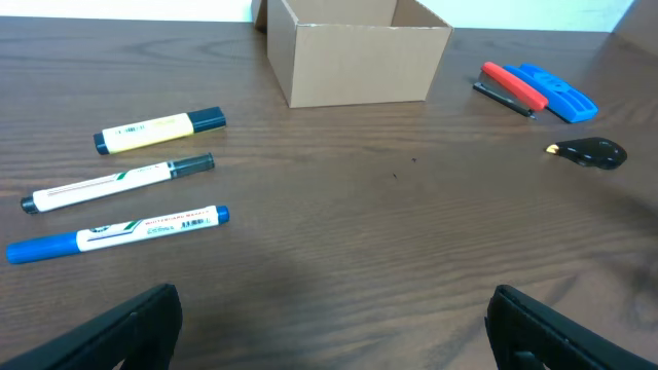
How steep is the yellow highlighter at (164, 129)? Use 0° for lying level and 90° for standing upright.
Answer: 1 degree.
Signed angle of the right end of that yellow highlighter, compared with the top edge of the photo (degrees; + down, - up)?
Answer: -13
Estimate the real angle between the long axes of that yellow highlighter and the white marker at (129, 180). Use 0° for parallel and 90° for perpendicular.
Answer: 2 degrees.
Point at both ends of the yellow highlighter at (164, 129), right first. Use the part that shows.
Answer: (224, 115) and (94, 144)
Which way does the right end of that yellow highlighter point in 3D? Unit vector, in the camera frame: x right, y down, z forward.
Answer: x=0.85, y=-0.31, z=0.44
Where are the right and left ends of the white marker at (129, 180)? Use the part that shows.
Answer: (212, 159) and (21, 206)
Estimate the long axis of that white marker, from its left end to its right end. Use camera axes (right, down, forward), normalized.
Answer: x=0.86, y=-0.28, z=0.43
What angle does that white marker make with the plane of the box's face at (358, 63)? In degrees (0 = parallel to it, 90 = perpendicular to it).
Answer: 12 degrees.
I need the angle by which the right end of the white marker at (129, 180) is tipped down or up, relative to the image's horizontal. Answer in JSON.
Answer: {"direction": "up", "degrees": 14}
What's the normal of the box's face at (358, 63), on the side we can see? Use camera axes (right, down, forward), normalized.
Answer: x=0.31, y=0.75, z=-0.59
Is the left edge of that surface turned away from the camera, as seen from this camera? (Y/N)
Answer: N
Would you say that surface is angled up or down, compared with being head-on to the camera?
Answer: Down.
